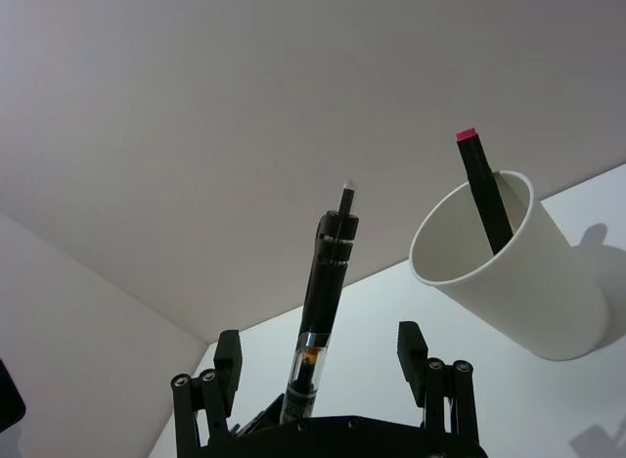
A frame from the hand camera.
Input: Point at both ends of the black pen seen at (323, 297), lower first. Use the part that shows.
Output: (293, 426) and (349, 181)
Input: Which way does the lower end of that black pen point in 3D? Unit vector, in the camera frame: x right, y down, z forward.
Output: (-0.21, 0.97, 0.13)
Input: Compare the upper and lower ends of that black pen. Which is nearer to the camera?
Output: The upper end
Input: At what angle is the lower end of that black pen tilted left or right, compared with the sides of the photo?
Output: Left by 13 degrees
